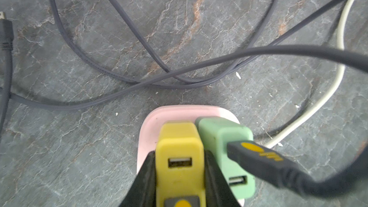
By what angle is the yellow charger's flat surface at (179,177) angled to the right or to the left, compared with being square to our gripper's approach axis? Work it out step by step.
Normal (right, down, forward): (0.09, 0.09, -0.99)
Fingers: (-0.01, -0.60, 0.80)
Result: 5 deg right.
